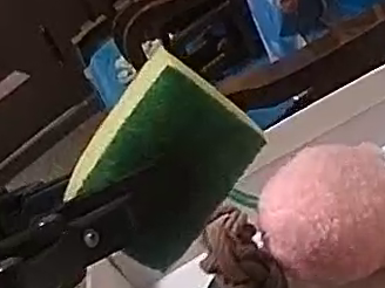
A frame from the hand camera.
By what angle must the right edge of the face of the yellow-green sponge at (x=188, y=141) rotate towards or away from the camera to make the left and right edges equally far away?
turn it towards the camera by 4°
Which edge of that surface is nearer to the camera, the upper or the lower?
the upper edge
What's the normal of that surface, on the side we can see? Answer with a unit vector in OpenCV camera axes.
x=0.07, y=0.42, z=-0.90
